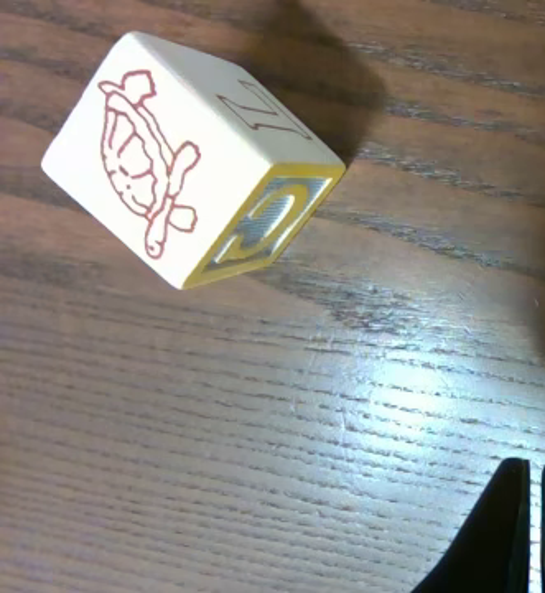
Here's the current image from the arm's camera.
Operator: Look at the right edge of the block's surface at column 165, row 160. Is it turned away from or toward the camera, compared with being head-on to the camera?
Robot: Toward.
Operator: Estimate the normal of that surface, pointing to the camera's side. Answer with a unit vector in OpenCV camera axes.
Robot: [-0.50, 0.23, -0.84]
